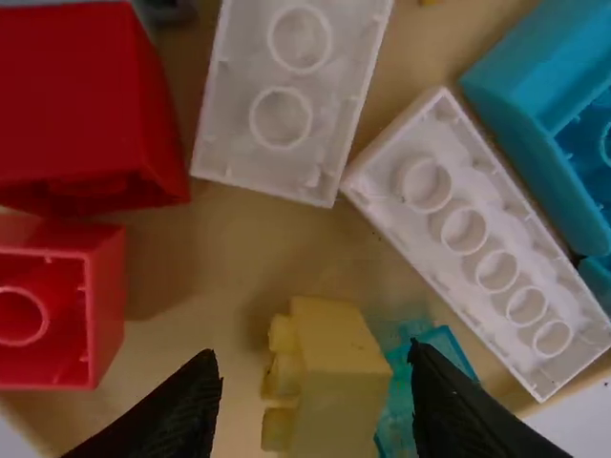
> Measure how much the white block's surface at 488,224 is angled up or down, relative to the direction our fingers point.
6° up.
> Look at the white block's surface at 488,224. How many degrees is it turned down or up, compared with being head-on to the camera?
22° down.
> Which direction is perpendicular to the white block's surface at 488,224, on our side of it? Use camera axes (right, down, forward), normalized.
[0.04, 0.34, -0.94]
